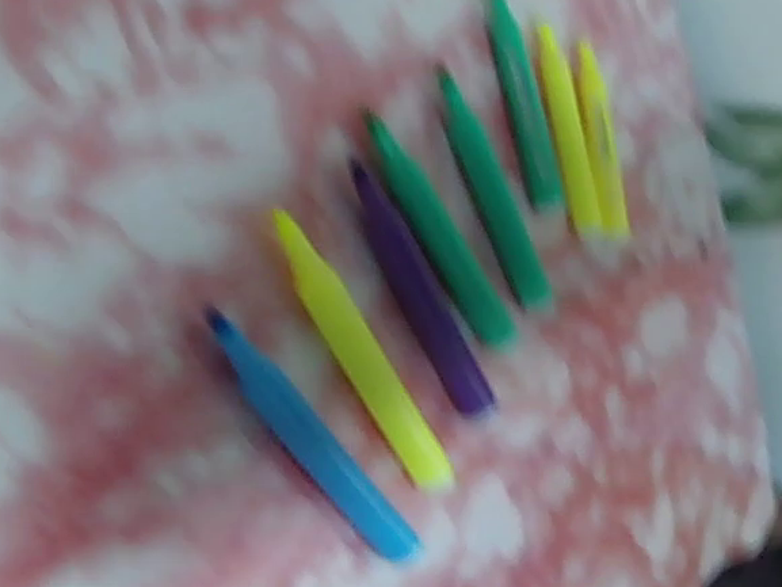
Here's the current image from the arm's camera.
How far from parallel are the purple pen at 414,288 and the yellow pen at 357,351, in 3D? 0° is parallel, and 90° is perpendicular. 5 degrees.
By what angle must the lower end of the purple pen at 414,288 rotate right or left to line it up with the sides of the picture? Turn it 26 degrees left.
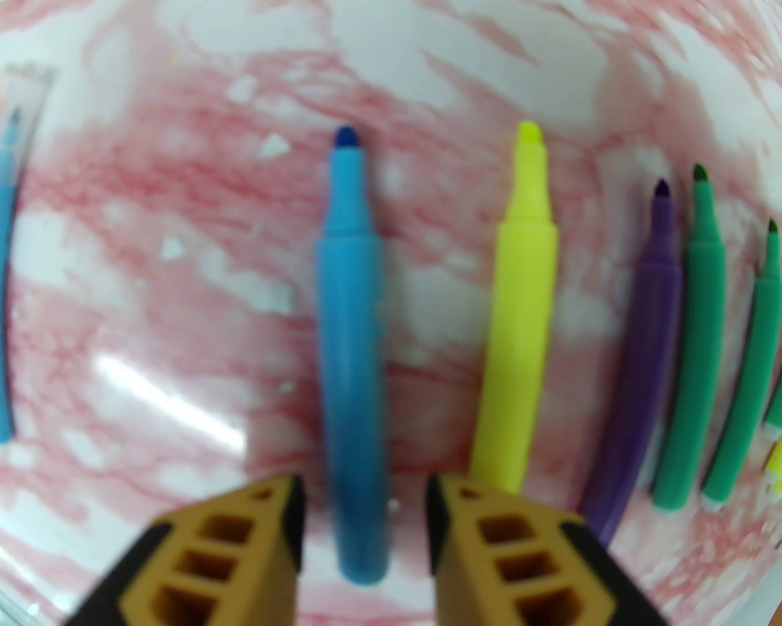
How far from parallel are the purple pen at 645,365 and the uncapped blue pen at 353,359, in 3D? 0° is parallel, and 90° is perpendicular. 10 degrees.
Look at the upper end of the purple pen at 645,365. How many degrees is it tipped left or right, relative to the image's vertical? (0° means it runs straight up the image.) 12 degrees right.
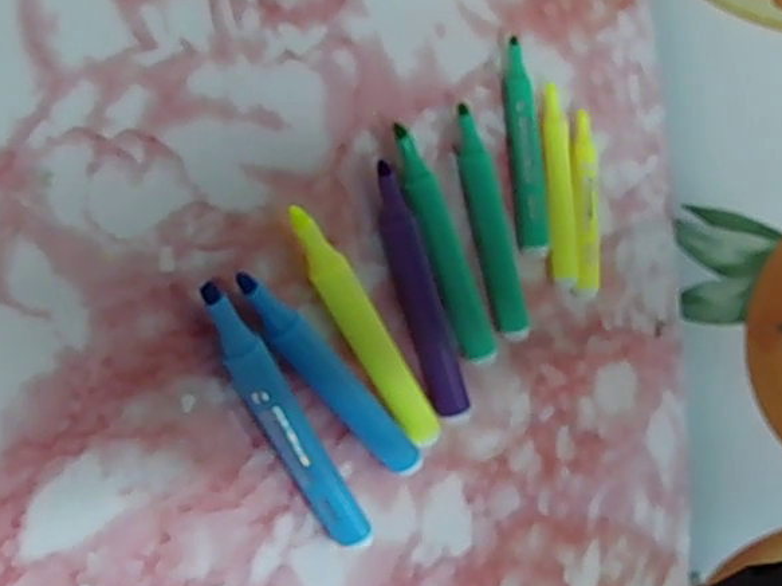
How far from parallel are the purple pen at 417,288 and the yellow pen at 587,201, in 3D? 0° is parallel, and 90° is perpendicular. 28 degrees.
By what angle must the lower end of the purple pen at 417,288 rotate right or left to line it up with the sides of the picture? Turn it 17 degrees left.
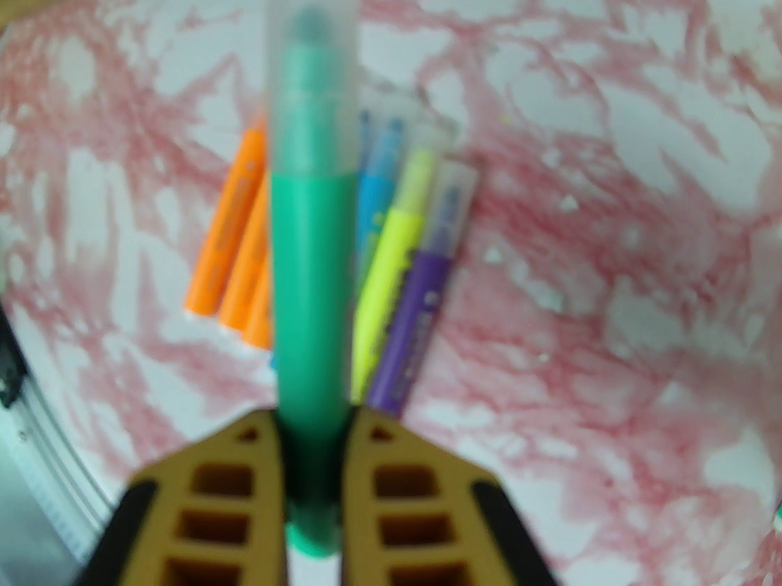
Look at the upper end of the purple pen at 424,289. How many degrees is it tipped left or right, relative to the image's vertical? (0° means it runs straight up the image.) 18 degrees right.
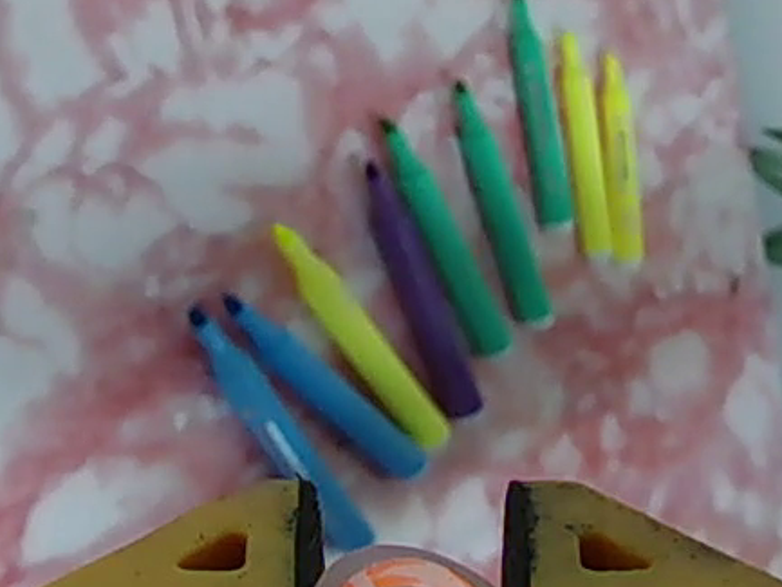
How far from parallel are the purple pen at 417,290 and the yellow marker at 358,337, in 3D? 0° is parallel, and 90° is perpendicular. 19 degrees.
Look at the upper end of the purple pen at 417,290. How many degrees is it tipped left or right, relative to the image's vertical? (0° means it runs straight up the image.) 21 degrees left.
